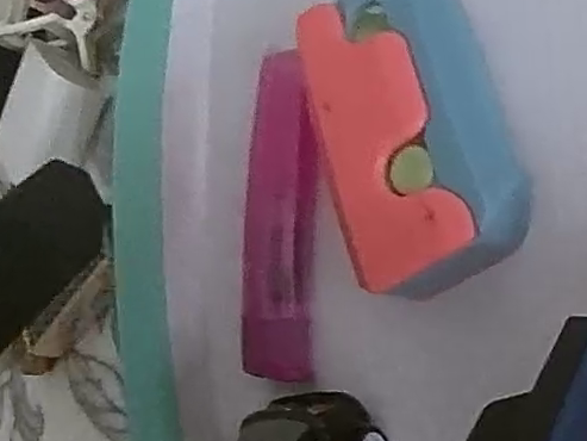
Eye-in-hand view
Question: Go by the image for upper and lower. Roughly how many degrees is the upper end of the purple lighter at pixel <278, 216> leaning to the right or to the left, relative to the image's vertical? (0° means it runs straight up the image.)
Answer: 3° right

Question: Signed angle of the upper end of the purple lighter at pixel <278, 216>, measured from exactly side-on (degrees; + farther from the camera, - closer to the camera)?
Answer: 8

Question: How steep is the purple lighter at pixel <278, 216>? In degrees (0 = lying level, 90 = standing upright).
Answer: 0°

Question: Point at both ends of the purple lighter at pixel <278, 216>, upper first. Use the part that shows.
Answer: <293, 51> and <278, 383>

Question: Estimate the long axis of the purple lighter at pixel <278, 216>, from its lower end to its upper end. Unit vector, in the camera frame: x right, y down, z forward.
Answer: x=0.06, y=-0.99, z=0.14

